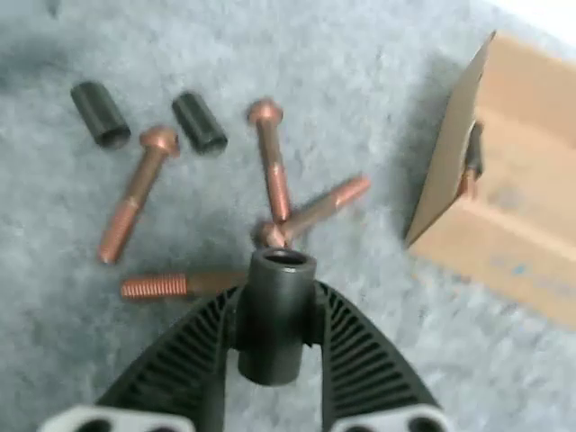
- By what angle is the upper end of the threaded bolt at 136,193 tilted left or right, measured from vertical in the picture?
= 26° right
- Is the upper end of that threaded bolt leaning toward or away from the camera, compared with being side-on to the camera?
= away
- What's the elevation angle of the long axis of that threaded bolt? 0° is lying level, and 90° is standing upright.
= 3°
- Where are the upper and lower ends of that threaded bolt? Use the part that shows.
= 167,127 and 103,262
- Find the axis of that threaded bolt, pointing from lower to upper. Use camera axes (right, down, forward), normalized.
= (0.21, -0.85, 0.49)
